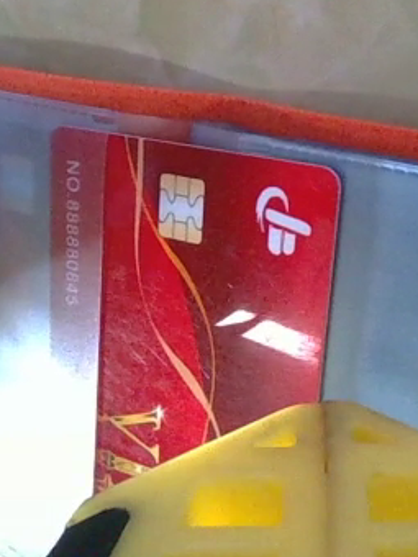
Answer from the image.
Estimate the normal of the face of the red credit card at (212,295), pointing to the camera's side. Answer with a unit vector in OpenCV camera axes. [-0.49, 0.31, -0.82]
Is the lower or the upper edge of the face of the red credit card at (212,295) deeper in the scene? Lower
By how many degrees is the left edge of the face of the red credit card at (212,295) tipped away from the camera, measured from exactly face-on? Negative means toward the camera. 31
